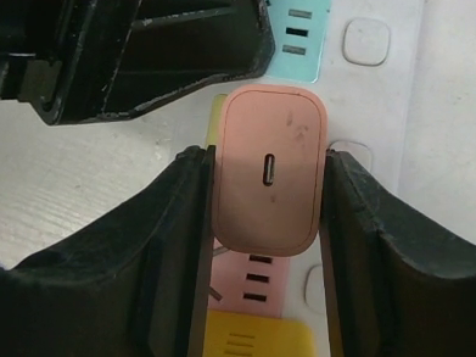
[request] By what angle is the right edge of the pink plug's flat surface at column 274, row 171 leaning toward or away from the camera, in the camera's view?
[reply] away from the camera by 4 degrees
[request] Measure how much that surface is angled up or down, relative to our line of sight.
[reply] down by 4 degrees
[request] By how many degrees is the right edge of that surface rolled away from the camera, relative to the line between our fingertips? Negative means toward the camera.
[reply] 4
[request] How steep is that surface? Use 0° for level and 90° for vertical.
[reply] 3 degrees
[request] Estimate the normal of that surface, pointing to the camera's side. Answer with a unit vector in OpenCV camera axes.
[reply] [0.00, 0.09, -1.00]
